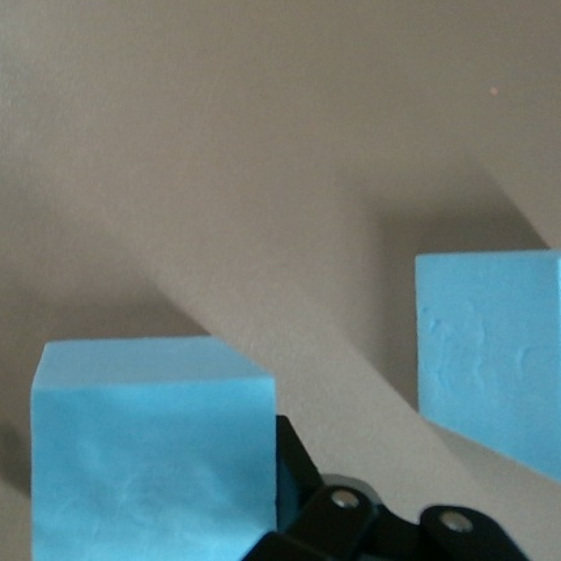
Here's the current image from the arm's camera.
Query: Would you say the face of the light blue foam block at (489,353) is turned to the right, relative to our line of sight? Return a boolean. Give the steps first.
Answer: Normal (right, down, forward): x=-0.92, y=0.05, z=-0.38
Result: False
